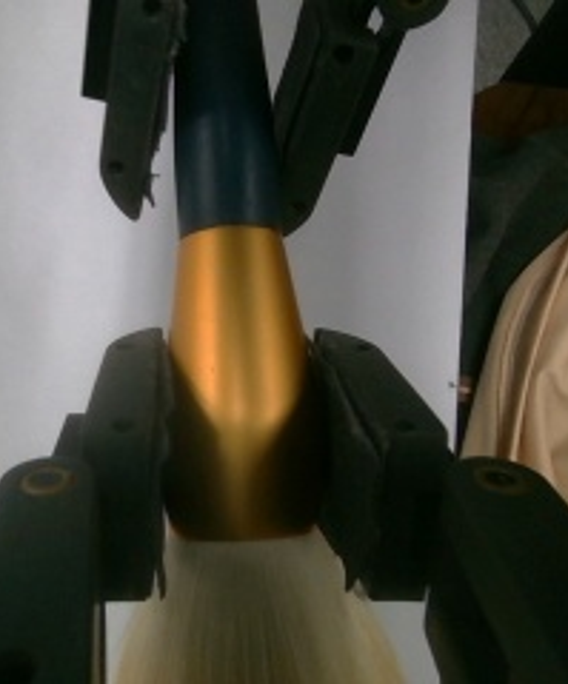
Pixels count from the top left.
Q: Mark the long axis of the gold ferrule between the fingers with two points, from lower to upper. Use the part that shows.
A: [244, 540] and [232, 226]
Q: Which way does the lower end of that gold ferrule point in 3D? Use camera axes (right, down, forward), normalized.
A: [0.04, 1.00, -0.05]
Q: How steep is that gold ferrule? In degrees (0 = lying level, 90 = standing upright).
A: 8 deg.
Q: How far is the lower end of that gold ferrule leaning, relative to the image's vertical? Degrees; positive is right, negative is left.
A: 2
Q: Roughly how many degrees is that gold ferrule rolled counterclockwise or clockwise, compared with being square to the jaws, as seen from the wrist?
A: 2 deg counterclockwise.
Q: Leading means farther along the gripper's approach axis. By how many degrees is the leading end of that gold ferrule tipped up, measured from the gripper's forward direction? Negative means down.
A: 69
